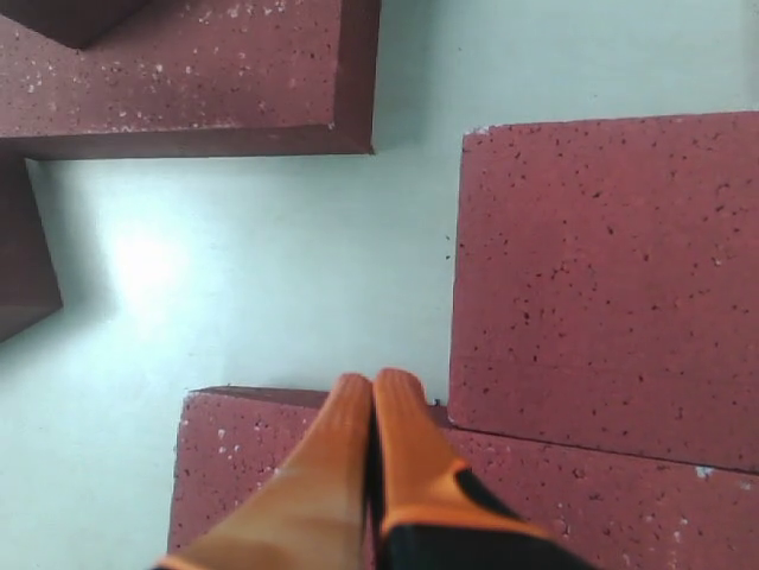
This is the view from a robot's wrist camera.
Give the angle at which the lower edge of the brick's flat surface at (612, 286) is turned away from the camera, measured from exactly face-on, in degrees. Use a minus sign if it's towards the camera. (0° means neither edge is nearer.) -5
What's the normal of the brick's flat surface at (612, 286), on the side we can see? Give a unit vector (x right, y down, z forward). [-0.35, -0.08, -0.93]
